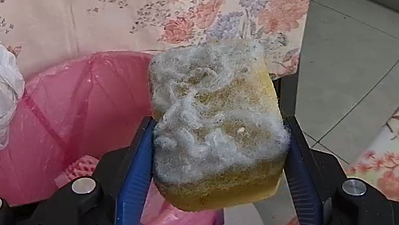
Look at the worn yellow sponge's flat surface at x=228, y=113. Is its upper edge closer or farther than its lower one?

farther

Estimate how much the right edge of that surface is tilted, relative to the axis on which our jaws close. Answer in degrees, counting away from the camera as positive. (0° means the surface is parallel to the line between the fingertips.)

-2

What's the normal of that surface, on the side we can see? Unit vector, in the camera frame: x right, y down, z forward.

x=-0.08, y=-0.47, z=-0.88

